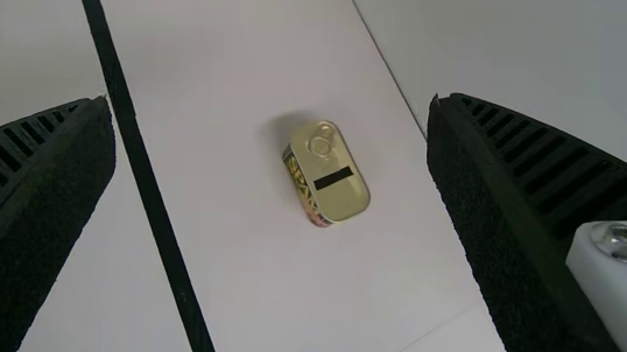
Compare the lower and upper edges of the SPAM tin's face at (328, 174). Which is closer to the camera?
lower
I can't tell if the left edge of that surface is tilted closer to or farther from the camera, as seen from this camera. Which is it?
closer
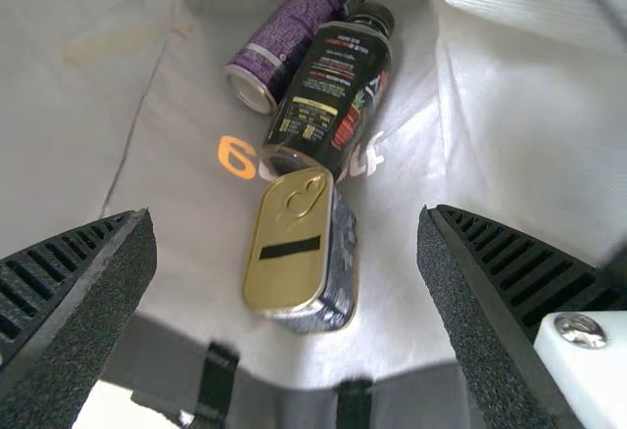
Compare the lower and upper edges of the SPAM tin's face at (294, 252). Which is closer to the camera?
lower
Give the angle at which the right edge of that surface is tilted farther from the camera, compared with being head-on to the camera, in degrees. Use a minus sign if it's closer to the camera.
-22
